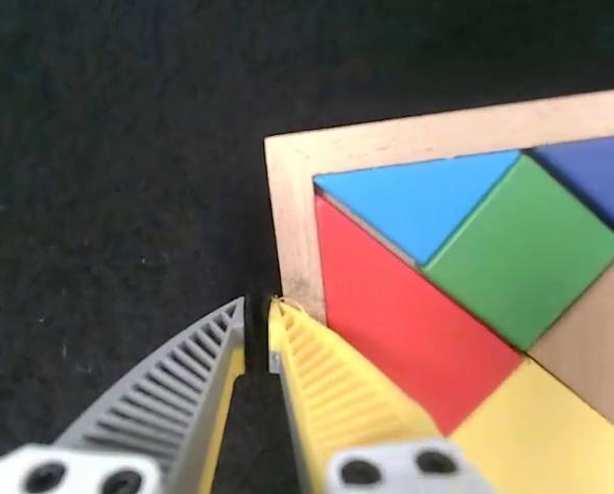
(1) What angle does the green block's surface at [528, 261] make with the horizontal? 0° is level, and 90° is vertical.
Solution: 8°
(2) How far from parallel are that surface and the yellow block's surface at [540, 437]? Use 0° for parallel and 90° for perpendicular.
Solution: 7°
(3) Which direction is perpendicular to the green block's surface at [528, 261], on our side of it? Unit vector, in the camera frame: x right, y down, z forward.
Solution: [0.02, 0.11, -0.99]
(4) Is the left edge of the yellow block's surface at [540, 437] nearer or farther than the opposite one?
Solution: nearer
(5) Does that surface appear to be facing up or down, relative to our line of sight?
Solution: down
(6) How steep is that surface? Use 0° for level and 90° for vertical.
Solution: 1°
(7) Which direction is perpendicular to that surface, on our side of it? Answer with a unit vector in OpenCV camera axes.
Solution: [0.09, 0.22, -0.97]
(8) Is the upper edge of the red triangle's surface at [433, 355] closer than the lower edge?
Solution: yes
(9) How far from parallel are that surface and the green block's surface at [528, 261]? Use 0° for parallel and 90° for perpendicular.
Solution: 7°
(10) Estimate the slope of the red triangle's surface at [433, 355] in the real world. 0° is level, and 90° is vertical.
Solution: 2°
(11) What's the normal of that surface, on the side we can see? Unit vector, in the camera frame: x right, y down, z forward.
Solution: [0.05, 0.23, -0.97]
